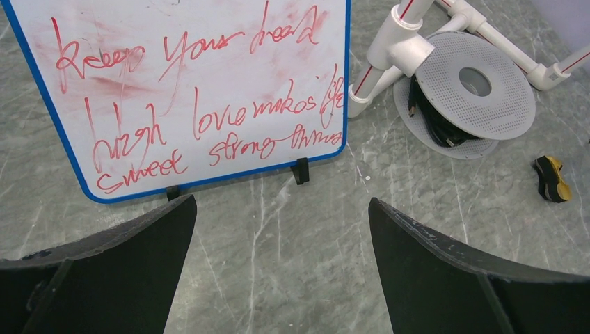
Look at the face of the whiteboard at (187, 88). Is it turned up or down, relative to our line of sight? down
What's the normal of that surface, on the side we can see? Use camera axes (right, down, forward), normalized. [0.35, 0.41, -0.84]
